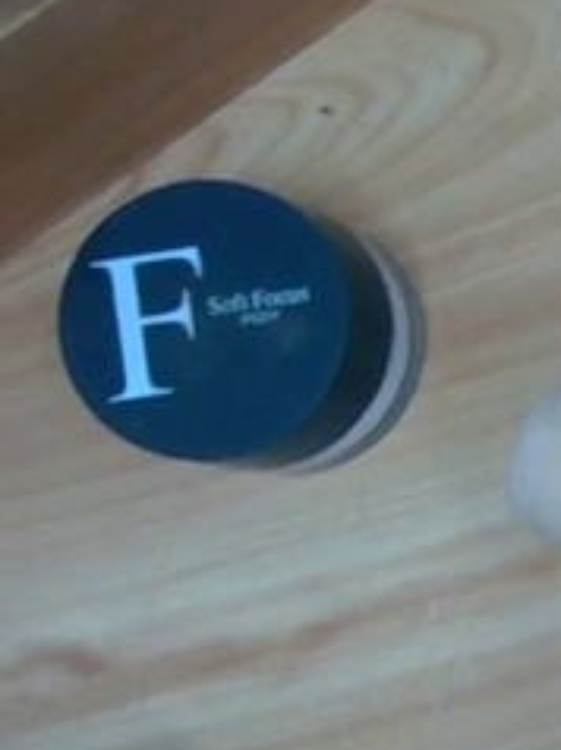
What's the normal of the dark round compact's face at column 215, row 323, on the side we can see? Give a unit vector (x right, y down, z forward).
[-0.59, -0.18, -0.79]

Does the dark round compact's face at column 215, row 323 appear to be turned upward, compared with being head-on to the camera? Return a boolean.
True

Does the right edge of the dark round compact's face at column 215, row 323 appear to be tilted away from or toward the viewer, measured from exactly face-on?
Toward

